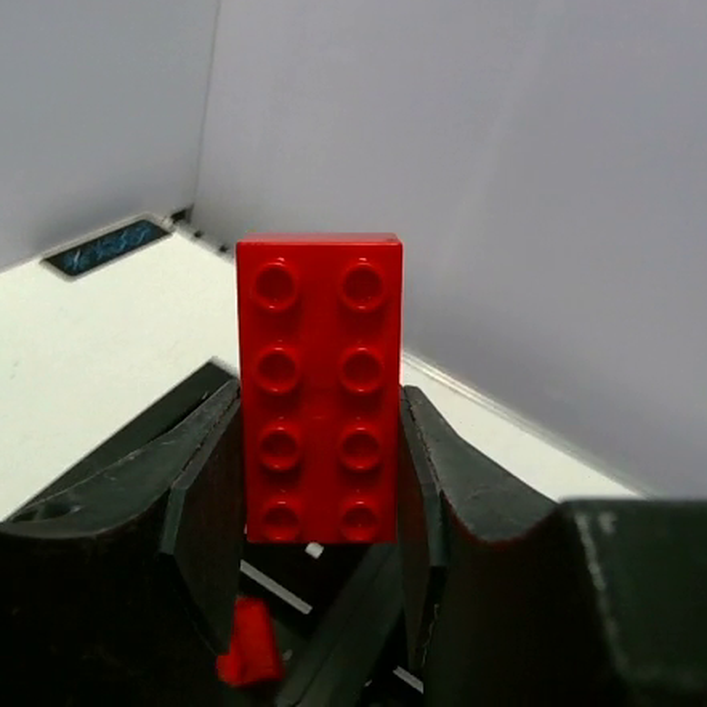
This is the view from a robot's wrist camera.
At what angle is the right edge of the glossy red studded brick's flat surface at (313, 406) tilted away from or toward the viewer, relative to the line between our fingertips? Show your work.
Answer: Normal (right, down, forward): [0.04, 0.26, -0.96]
Line between the fingertips: [1.00, 0.00, 0.00]
Result: away by 2°
